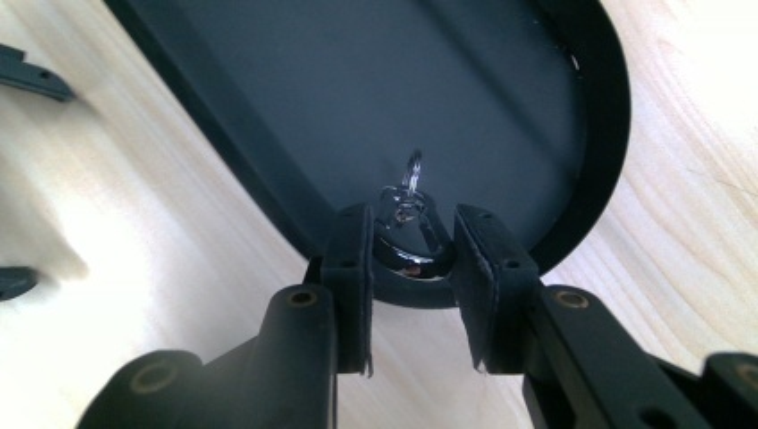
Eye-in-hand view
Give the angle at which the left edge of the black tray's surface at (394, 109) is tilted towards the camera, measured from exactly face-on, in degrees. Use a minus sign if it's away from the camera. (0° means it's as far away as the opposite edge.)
3
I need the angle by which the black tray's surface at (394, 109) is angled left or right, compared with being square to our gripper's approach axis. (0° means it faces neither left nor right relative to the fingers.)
1° right.
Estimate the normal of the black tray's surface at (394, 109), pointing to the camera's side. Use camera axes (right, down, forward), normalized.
[0.02, 0.03, -1.00]
